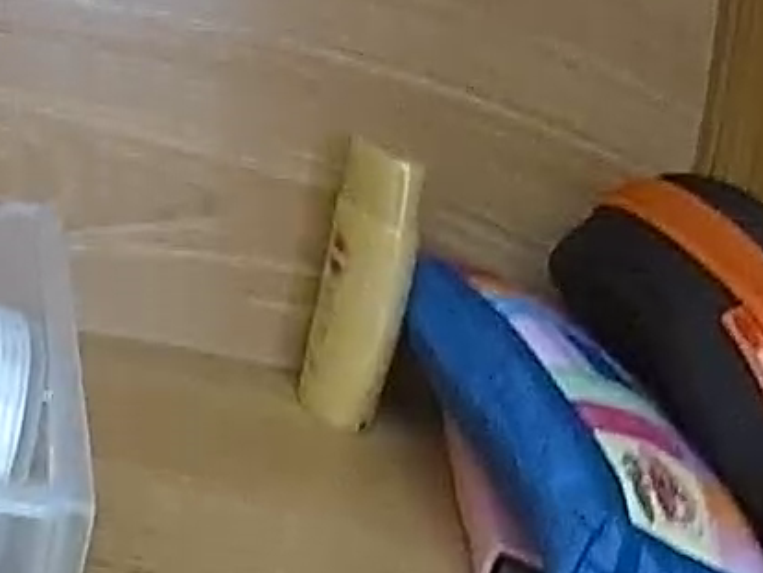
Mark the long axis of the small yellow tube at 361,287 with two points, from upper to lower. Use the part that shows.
387,146 and 328,427
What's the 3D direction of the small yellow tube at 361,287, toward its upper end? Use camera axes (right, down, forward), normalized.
[0.27, -0.93, -0.25]
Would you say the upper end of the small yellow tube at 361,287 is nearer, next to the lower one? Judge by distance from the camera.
Yes
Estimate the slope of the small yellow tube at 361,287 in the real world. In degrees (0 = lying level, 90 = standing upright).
88 degrees
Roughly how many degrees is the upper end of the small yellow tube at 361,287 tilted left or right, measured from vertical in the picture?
12 degrees right
